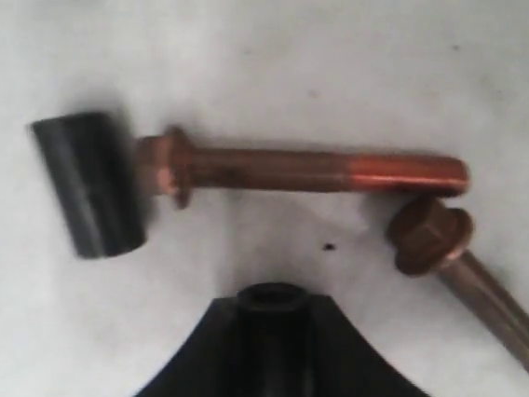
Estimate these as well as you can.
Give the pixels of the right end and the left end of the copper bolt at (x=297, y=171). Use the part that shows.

(x=468, y=176) and (x=138, y=166)

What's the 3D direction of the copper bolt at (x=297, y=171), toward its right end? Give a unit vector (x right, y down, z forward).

(1.00, 0.03, -0.03)

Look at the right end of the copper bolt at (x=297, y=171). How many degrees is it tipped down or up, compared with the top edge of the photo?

2 deg down

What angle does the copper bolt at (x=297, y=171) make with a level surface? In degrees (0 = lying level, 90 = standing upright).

0 deg

